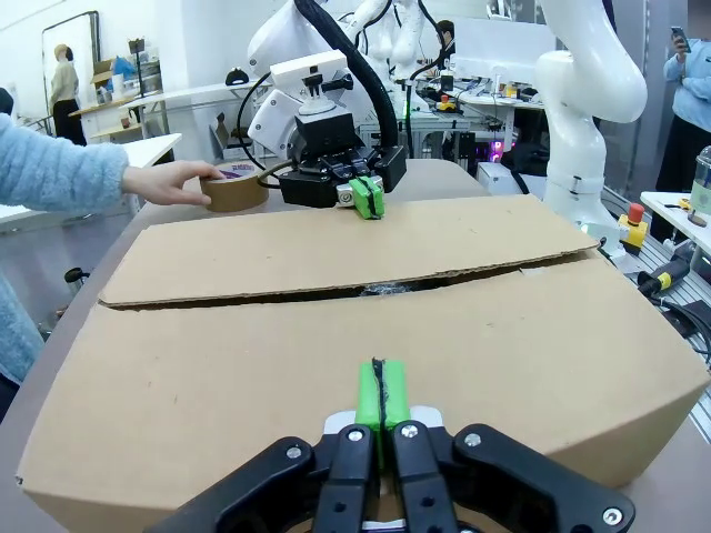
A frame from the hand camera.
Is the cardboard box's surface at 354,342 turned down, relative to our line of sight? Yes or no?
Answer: No
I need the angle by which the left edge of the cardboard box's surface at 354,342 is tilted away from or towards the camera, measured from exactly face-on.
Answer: 2° away
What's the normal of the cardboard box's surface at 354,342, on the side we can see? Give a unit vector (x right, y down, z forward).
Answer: x=-0.02, y=-0.85, z=-0.53
